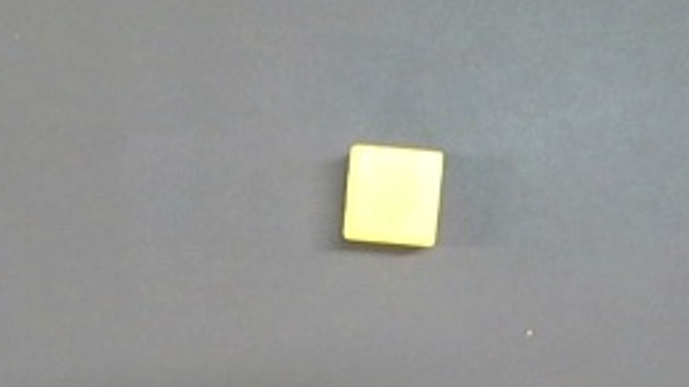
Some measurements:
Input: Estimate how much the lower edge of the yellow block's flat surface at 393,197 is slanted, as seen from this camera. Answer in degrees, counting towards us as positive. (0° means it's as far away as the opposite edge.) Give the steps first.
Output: Normal (right, down, forward): x=-0.05, y=-0.07, z=-1.00
Result: 4
